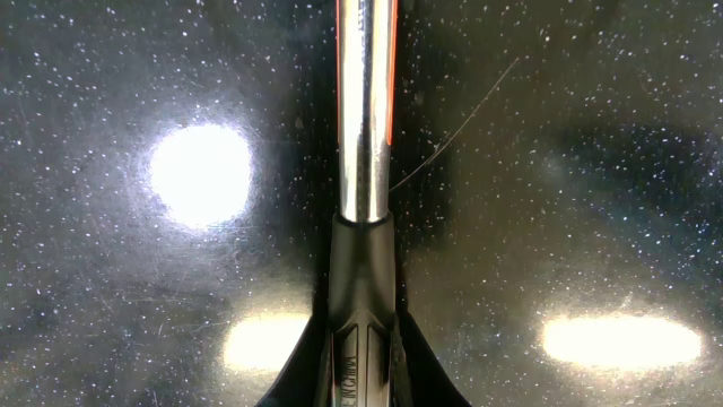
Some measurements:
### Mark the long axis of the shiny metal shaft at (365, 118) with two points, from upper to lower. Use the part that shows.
(364, 0) and (365, 222)

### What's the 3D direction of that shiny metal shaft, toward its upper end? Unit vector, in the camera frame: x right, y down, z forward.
(-0.01, -0.93, -0.38)

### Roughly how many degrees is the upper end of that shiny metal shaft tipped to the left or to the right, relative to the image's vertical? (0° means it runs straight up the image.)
0 degrees

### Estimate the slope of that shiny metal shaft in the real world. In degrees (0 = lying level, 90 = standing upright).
1 degree

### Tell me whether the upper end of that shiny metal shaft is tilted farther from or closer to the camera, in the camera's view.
closer to the camera

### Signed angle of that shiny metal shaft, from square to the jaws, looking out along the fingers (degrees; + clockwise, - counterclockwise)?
-2

